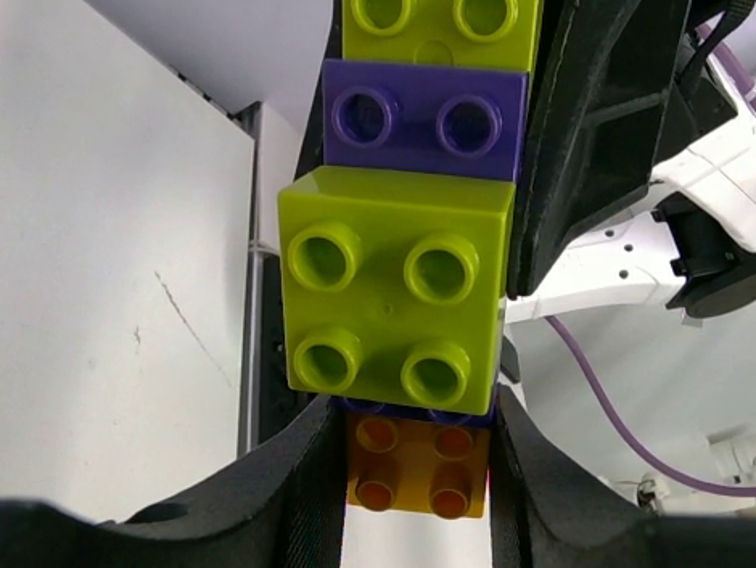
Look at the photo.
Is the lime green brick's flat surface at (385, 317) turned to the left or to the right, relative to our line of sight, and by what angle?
16° to the left
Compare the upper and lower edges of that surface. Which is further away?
the lower edge
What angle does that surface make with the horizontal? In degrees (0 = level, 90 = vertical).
88°
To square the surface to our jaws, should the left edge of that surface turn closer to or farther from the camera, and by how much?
turn it 9° closer to the camera
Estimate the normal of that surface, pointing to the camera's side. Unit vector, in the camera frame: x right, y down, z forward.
x=-0.26, y=0.38, z=-0.89
